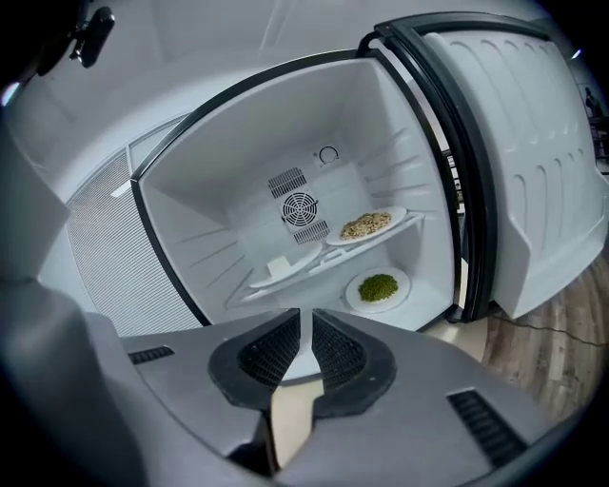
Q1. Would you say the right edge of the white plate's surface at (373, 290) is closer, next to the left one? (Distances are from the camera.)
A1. Yes.

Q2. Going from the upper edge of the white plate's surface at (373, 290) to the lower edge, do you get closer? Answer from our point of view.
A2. Yes.

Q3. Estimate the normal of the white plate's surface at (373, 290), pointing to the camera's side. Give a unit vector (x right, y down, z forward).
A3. (-0.44, -0.83, -0.34)

